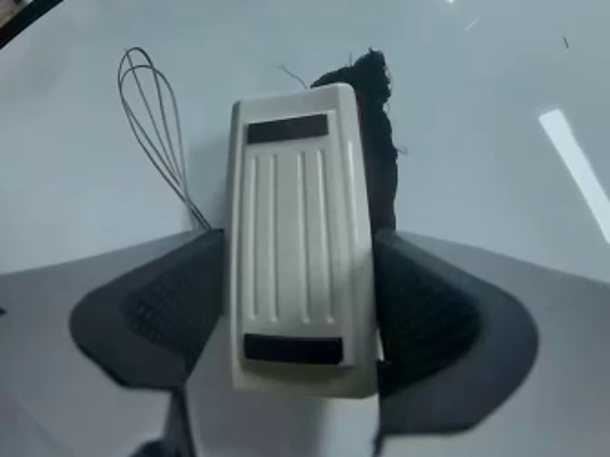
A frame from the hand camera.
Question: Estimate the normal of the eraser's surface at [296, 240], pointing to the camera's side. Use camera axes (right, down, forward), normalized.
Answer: x=-0.13, y=-0.04, z=-0.99

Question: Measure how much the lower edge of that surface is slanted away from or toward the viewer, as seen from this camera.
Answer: 0 degrees

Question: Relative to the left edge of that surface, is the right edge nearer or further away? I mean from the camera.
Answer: nearer

